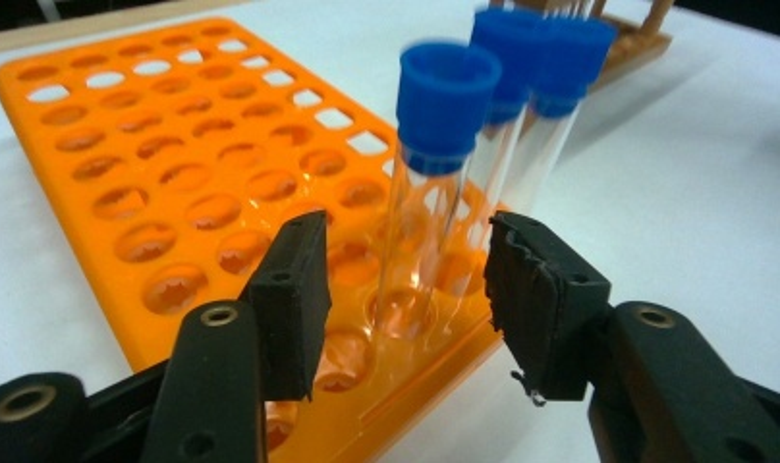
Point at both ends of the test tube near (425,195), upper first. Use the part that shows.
(457,43) and (394,337)
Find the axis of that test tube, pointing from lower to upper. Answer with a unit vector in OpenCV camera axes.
(0.09, -0.66, -0.75)
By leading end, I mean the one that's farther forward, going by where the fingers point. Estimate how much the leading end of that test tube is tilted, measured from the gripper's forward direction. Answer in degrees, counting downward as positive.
59
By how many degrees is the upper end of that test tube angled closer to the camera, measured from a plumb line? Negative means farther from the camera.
2
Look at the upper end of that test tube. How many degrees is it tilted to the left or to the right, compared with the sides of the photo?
12° to the right.
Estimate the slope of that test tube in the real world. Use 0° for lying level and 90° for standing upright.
88°.
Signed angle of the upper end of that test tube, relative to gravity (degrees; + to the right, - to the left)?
0
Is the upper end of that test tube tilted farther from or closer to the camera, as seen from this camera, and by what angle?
49° closer to the camera.
